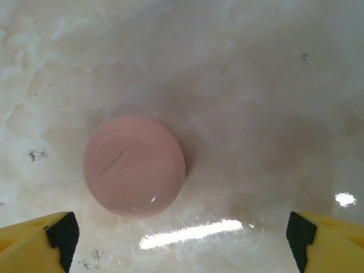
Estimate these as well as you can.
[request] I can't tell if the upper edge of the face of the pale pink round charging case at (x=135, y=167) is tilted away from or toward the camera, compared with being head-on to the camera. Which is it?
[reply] toward
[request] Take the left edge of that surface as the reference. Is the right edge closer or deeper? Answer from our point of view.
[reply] closer
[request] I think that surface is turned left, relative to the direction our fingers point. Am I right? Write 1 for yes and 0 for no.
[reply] 1
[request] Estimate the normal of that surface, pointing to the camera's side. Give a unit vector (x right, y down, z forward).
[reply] (-0.24, 0.12, -0.96)
